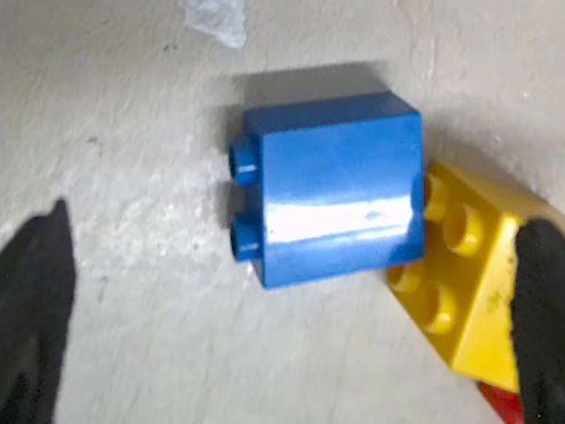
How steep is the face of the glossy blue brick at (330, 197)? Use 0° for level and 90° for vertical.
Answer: 1°.
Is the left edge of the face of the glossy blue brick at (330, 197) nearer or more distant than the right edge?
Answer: Nearer.
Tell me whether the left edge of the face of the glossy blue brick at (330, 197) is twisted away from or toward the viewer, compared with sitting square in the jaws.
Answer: Toward.
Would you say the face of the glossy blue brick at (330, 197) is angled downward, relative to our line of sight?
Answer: Yes.
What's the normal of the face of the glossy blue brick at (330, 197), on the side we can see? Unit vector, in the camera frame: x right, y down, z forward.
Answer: [0.26, 0.37, -0.89]
